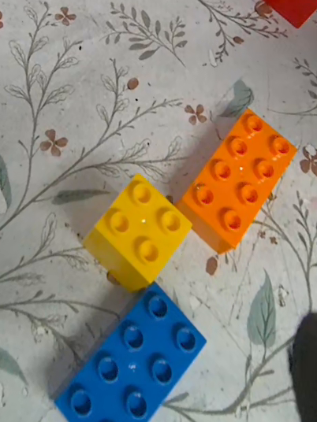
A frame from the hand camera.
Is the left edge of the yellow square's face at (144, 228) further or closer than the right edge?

closer

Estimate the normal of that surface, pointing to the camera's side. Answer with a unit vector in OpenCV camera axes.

(0.24, -0.14, -0.96)

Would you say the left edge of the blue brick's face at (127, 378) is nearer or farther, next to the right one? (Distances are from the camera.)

nearer

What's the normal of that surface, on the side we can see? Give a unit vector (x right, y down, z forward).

(0.22, -0.24, -0.94)

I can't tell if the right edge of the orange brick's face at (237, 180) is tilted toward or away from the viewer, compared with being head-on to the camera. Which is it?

away

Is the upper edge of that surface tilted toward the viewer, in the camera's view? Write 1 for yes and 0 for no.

0

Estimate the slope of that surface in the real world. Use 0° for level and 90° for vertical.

5 degrees

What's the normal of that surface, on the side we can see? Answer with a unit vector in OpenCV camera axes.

(0.19, -0.19, -0.96)

